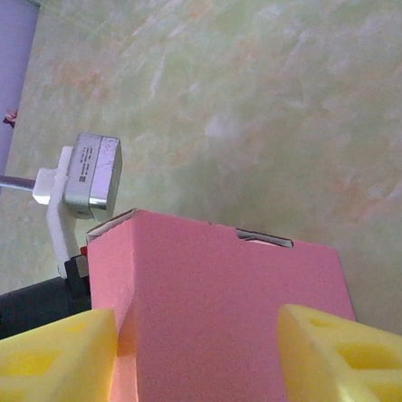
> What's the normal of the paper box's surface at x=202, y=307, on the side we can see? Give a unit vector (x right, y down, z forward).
x=0.64, y=-0.43, z=-0.64
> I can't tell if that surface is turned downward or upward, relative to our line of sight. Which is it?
Up.
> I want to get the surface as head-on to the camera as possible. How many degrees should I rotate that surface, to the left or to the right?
Turn it left by 41 degrees.
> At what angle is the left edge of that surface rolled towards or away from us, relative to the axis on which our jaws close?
Towards by 40 degrees.
